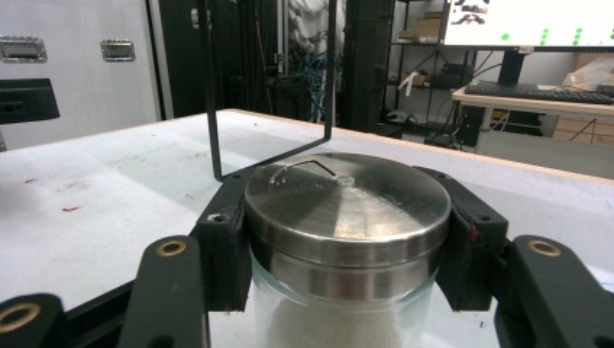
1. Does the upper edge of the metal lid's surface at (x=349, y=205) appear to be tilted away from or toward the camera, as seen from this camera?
Away.
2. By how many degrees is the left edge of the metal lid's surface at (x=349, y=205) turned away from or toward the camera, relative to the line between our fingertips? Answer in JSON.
{"direction": "toward", "degrees": 1}
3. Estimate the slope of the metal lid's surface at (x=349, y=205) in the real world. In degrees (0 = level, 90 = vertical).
3 deg.
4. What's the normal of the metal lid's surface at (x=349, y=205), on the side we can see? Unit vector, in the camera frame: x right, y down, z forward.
x=0.02, y=-0.90, z=-0.43
